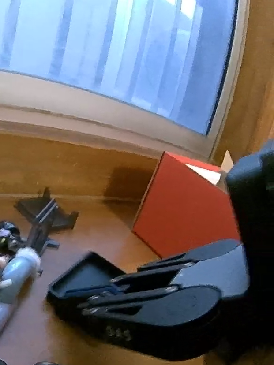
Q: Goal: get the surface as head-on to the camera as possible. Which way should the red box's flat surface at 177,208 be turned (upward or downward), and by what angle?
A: 0 deg.
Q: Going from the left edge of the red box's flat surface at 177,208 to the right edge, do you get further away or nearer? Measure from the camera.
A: Nearer.
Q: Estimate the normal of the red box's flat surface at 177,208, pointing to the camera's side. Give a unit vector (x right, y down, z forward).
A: (-0.53, -0.04, -0.85)
